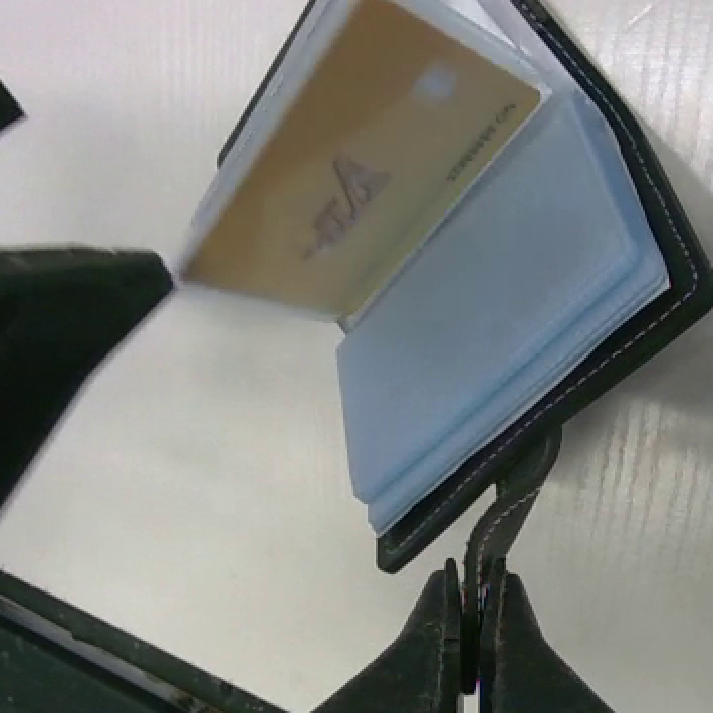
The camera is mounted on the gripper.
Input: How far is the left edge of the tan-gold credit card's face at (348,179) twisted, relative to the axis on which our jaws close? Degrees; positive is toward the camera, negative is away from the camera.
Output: 17
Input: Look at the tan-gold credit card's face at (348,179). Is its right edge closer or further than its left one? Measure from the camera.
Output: Further.
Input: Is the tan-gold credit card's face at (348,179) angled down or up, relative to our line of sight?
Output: Down.
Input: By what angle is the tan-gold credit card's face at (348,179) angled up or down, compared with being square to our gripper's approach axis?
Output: Down by 14 deg.
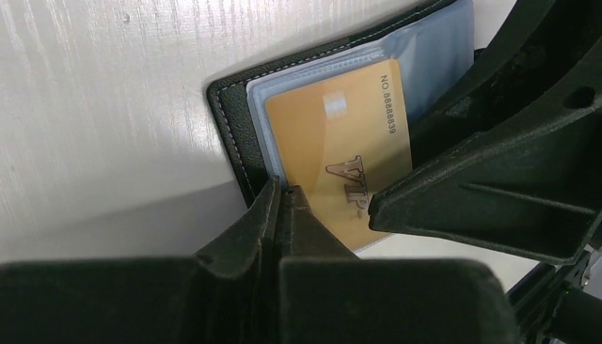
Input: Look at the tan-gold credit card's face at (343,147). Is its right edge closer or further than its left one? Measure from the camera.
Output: Further.
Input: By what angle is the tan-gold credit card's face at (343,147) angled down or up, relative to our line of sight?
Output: Down by 19 deg.
